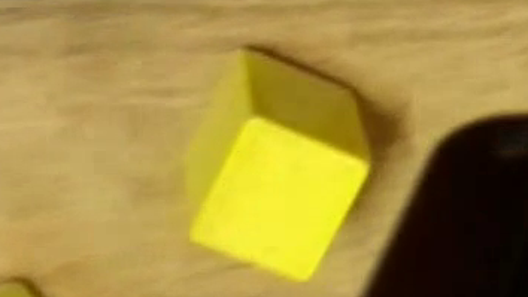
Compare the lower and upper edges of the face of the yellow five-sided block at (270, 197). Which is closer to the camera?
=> the upper edge
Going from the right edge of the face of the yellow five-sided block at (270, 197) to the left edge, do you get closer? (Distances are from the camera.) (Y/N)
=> N
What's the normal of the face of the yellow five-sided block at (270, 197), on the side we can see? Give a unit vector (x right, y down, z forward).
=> [-0.36, 0.47, -0.81]
